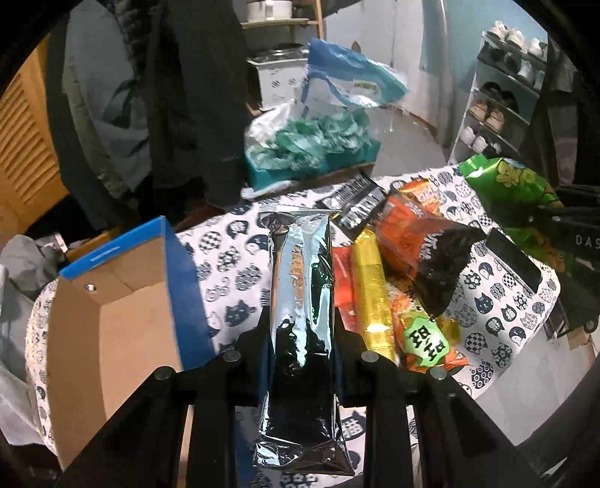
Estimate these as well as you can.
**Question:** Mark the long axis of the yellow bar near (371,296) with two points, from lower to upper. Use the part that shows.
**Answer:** (381,364) and (358,229)

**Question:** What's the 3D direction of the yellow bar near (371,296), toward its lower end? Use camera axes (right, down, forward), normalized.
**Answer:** [0.03, 0.82, -0.58]

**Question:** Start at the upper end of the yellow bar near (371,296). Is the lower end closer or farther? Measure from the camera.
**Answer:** closer

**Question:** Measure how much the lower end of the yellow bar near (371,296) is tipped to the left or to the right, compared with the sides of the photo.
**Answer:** to the right by 10°

